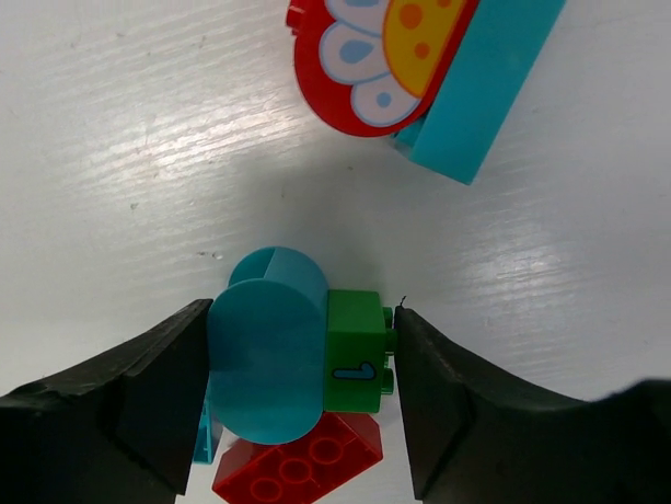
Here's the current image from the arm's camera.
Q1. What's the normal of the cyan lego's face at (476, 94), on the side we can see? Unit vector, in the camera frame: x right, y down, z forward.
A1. [0.00, 0.33, -0.94]

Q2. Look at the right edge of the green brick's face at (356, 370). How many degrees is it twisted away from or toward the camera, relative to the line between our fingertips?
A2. 0 deg.

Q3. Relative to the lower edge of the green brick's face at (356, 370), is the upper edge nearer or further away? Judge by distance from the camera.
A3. Nearer.

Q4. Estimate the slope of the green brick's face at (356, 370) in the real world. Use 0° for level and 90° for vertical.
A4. 5 deg.

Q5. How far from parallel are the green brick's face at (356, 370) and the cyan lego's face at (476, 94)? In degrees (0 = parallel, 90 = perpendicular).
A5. 6 deg.

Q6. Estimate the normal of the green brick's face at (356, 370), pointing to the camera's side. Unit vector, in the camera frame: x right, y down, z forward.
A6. [0.02, 0.24, -0.97]

